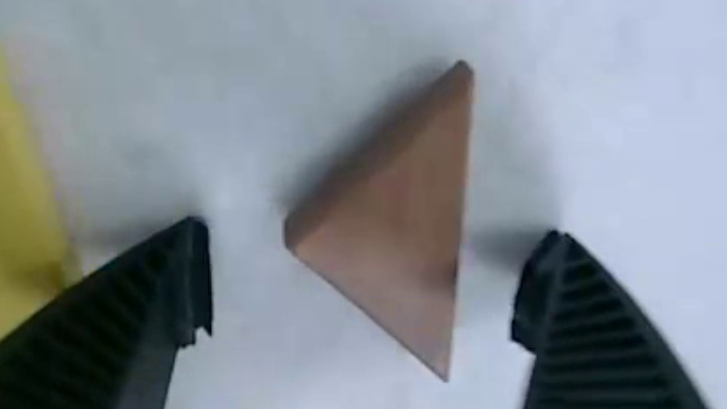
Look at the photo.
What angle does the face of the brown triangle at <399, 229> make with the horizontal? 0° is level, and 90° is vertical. 5°
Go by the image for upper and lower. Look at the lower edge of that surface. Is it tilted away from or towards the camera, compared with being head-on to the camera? away from the camera
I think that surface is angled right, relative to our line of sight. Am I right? yes
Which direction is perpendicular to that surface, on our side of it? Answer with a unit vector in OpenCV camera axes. x=0.21, y=0.47, z=-0.86
